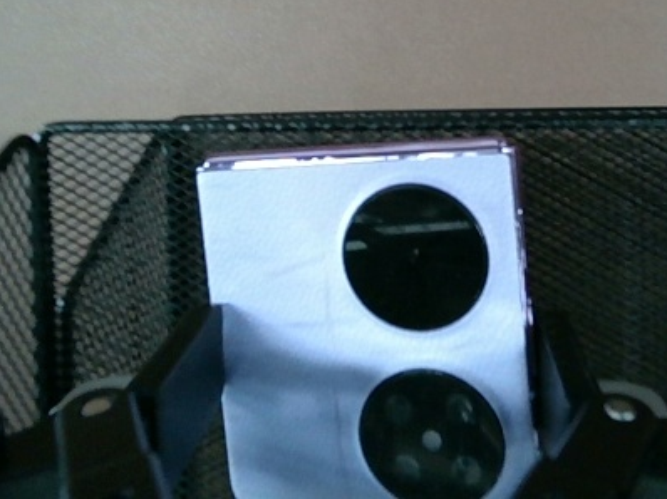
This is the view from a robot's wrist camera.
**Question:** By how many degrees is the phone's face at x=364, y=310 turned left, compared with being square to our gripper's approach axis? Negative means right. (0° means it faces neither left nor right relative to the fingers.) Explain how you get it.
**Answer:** Normal (right, down, forward): (-0.22, 0.17, -0.96)
Fingers: (0.13, -0.33, 0.93)
Result: 5

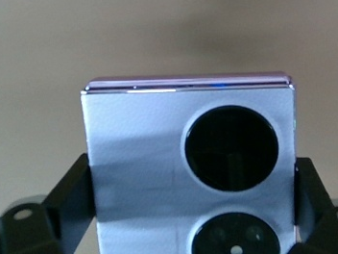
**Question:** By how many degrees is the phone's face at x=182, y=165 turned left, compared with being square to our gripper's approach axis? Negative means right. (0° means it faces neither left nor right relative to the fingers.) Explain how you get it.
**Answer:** Normal (right, down, forward): (-0.25, 0.36, -0.90)
Fingers: (0.13, -0.34, 0.93)
Result: 7

